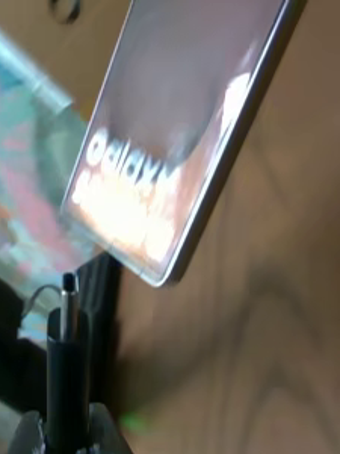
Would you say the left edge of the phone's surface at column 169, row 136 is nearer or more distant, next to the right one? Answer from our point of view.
More distant
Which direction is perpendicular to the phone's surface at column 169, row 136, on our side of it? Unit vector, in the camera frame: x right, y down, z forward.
x=-0.66, y=-0.18, z=-0.73
